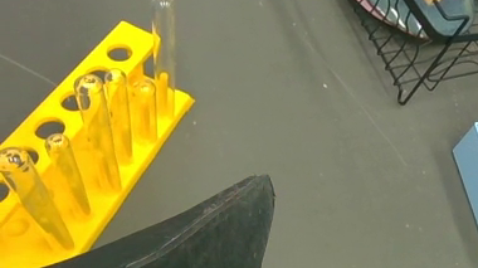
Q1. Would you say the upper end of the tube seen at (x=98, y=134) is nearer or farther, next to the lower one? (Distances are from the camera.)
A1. Nearer.

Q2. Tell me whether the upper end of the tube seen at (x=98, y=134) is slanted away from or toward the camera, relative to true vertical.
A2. Away.

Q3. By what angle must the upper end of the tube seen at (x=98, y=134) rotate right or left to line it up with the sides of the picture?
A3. Turn it right by 11°.

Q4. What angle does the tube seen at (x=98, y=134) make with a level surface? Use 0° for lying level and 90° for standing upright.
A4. 76°.

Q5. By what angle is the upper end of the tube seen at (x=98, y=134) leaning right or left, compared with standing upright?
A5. Right by 3°.

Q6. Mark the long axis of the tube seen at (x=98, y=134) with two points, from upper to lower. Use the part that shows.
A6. (x=87, y=74) and (x=110, y=192)

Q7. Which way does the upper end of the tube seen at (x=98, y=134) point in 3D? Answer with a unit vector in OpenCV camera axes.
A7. (0.05, -0.69, -0.72)

